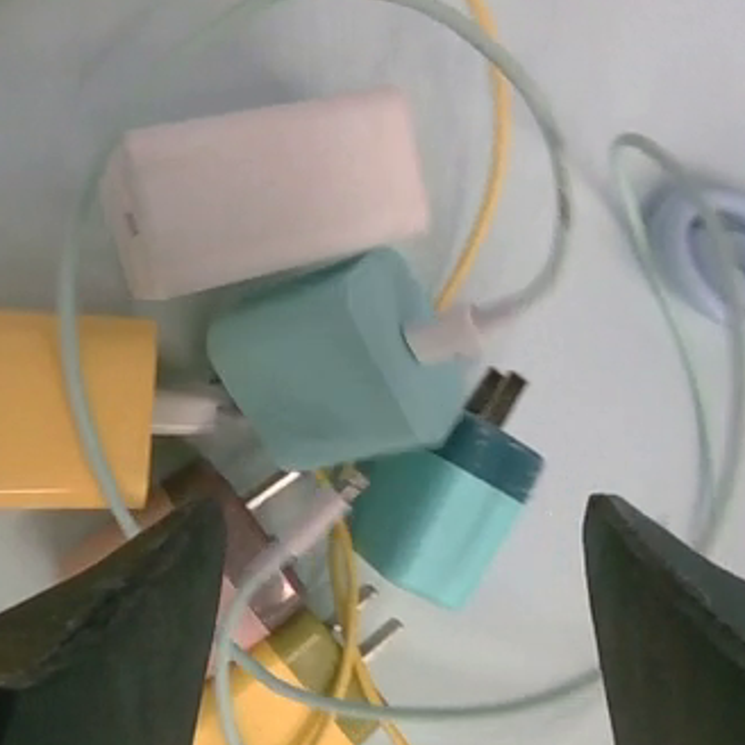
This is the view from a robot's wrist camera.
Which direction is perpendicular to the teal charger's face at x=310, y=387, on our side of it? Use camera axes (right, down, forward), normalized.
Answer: (-0.31, 0.42, -0.85)
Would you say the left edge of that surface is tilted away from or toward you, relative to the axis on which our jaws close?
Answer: Away
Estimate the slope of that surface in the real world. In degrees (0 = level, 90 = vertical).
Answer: 45°
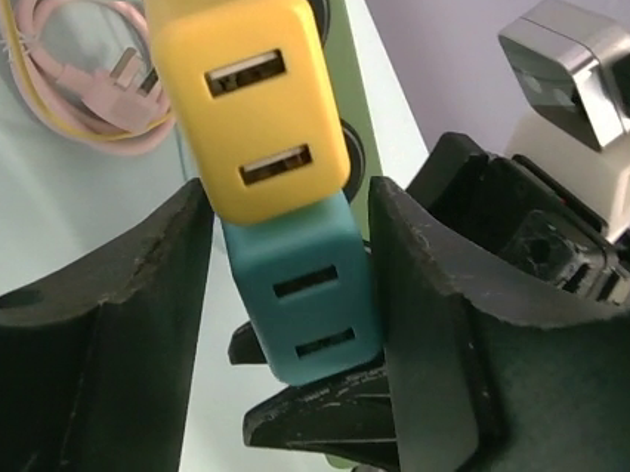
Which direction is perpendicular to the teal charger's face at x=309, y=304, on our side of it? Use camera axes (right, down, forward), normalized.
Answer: (0.21, 0.57, -0.80)
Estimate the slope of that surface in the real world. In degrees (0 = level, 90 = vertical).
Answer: 48°
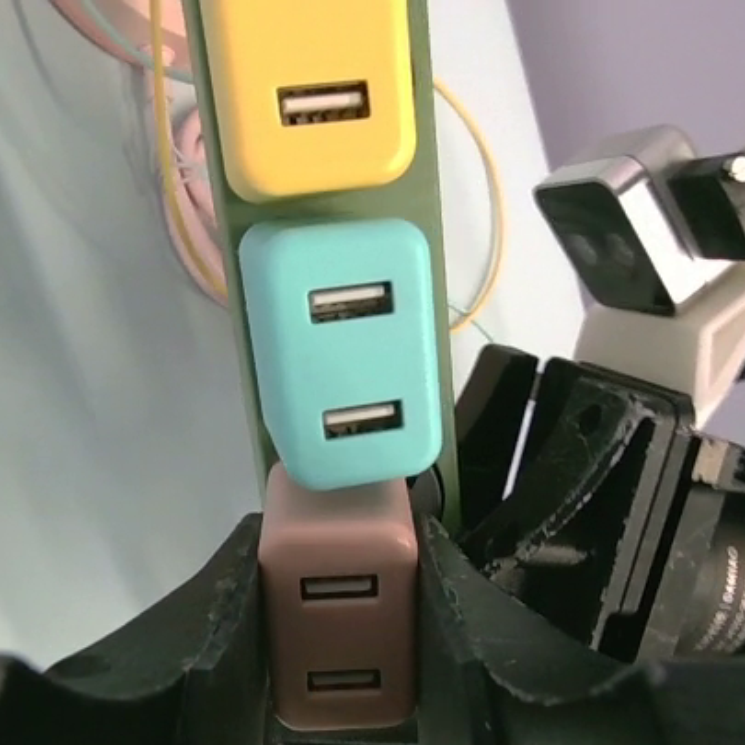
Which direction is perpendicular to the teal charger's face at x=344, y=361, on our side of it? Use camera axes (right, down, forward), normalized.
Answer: (0.14, 0.24, -0.96)
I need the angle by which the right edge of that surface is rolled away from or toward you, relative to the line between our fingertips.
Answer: Away by 6°
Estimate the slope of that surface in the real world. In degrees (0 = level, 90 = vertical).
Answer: 42°
